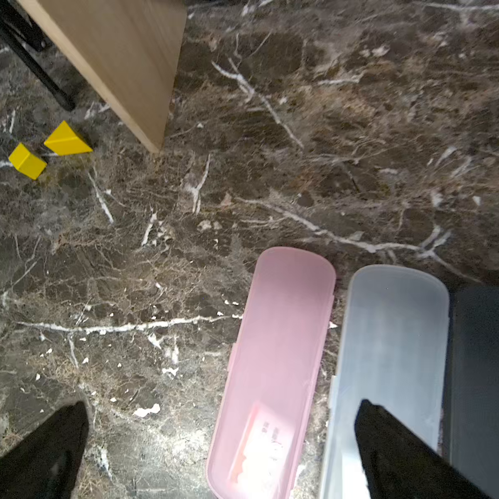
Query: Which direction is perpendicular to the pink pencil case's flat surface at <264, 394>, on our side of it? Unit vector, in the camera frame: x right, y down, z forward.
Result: (-0.18, -0.20, -0.96)
